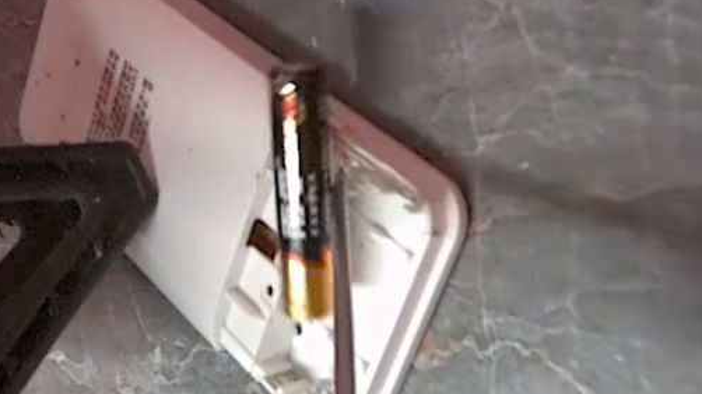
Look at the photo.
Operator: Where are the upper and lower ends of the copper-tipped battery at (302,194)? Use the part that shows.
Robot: (297,64) and (307,324)
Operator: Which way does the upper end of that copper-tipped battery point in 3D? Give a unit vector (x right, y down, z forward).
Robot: [-0.04, -1.00, 0.01]
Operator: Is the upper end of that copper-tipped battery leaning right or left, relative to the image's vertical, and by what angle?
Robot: 2° left
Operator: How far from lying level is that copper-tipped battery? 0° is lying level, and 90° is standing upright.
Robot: 2°
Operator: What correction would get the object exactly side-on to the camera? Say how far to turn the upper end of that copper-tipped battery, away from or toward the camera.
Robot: turn it 1° toward the camera
